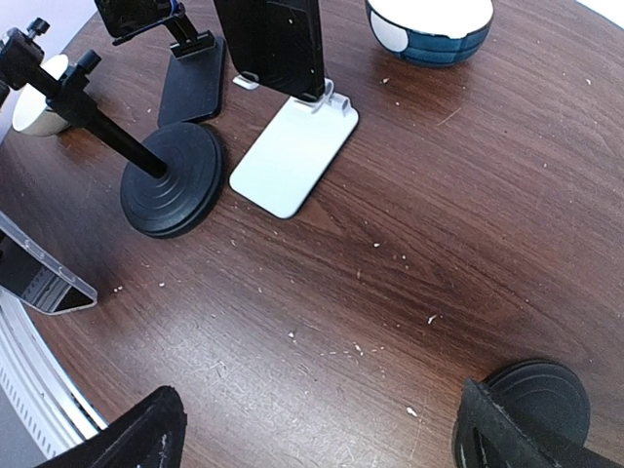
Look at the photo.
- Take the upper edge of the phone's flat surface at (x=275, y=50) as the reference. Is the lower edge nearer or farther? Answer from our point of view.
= farther
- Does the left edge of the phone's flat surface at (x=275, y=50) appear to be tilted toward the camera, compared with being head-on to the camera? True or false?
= false
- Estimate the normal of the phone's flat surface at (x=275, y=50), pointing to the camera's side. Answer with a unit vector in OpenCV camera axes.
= (-0.57, 0.77, -0.29)
